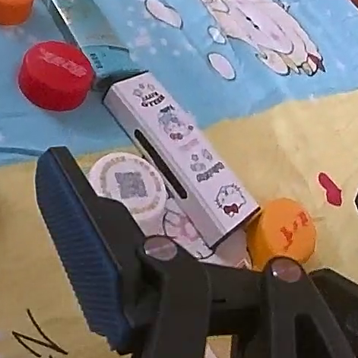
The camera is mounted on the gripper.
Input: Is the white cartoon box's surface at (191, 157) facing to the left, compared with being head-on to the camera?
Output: No.
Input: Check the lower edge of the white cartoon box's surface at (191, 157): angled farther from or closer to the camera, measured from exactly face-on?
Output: Closer.
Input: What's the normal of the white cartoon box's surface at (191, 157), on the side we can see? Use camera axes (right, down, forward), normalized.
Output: x=0.46, y=-0.53, z=-0.71
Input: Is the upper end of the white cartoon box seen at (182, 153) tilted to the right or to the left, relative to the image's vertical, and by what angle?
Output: Left by 38°.
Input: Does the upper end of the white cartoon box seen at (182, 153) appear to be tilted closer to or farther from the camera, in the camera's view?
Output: Farther.
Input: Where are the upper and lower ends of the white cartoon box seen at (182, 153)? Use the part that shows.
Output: (119, 76) and (239, 231)
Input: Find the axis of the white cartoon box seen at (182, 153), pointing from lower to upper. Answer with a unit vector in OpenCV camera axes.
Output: x=-0.61, y=-0.77, z=0.20
